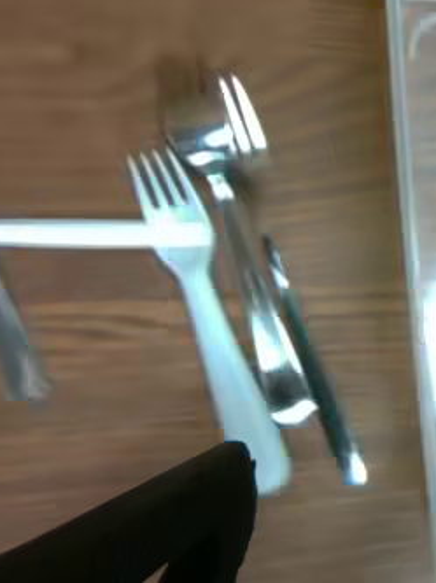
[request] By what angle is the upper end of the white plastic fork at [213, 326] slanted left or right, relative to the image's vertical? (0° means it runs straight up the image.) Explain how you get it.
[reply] Ends: upper [148, 152]; lower [276, 490]
Result: 21 degrees left
